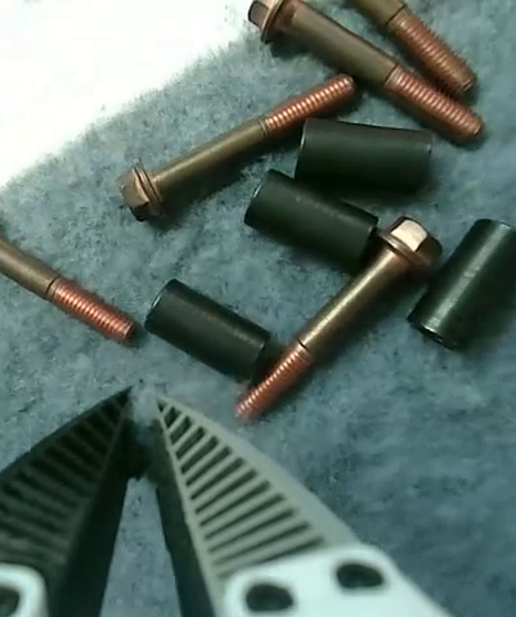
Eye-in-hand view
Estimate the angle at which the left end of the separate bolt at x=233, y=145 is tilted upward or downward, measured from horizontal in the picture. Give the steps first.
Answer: Ends: left x=124, y=202; right x=353, y=82
Result: Down by 28°
